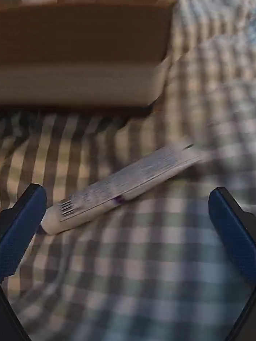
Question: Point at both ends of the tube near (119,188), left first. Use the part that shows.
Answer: (39,226) and (197,145)

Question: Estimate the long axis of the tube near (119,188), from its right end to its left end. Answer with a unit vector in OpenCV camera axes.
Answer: (-0.87, 0.47, 0.16)

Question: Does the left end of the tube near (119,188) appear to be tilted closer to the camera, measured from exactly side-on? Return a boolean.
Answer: false

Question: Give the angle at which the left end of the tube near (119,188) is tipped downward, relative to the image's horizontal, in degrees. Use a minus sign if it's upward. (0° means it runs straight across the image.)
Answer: 27

